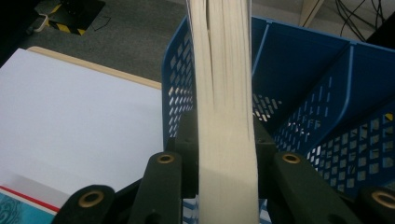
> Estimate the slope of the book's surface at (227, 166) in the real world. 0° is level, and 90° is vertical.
9°
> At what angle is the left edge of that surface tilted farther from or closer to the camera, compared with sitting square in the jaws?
1° farther
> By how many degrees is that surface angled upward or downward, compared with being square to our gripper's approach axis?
32° up
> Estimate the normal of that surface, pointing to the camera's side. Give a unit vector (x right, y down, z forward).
(-0.01, -0.26, -0.97)
